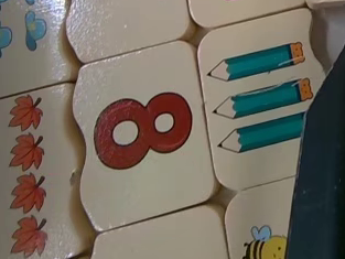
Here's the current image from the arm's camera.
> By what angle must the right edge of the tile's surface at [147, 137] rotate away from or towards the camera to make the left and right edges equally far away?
turn it away from the camera by 24 deg
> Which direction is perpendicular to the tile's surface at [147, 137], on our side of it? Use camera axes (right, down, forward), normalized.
x=-0.36, y=-0.01, z=-0.93
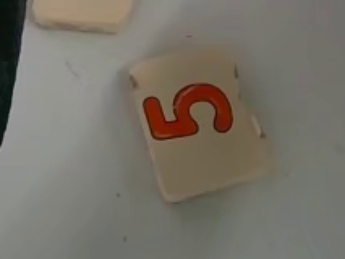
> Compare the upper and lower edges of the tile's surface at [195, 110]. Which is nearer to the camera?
the lower edge
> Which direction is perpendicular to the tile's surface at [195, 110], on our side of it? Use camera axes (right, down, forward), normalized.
x=0.06, y=-0.45, z=-0.89
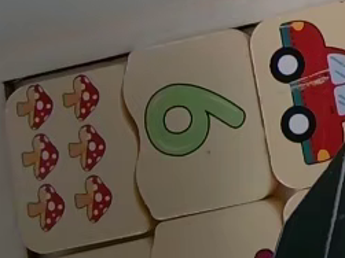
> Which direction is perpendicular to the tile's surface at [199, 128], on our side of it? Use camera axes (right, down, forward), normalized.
x=-0.49, y=0.01, z=-0.87
